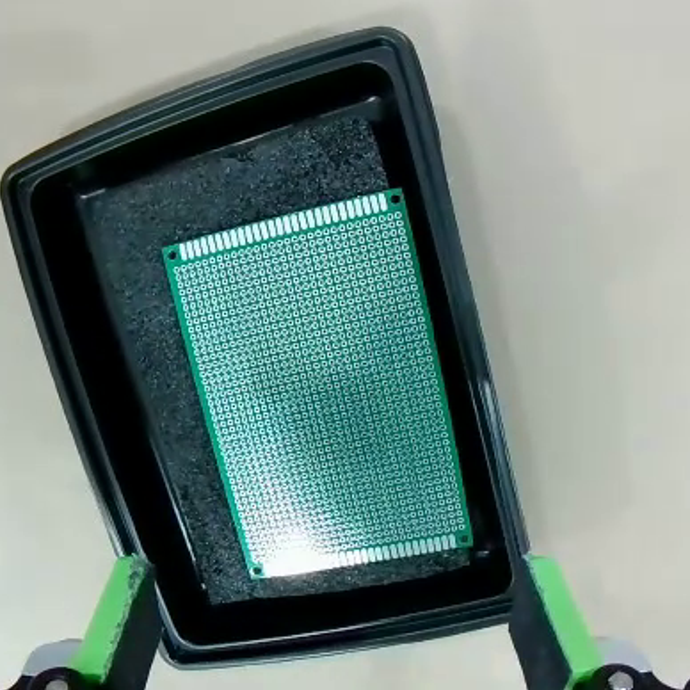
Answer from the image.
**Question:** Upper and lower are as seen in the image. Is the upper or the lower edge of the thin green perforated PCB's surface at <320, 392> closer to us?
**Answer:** the upper edge

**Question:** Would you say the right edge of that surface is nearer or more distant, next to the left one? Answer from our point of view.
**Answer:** nearer

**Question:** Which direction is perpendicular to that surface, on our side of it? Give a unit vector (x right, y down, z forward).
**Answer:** x=-0.13, y=0.17, z=-0.98

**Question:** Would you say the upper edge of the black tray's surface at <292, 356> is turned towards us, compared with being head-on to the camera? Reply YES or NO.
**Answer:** YES

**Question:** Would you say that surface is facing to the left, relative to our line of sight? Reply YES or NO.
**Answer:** YES

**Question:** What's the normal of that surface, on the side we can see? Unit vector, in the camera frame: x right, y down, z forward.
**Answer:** x=-0.13, y=0.17, z=-0.98

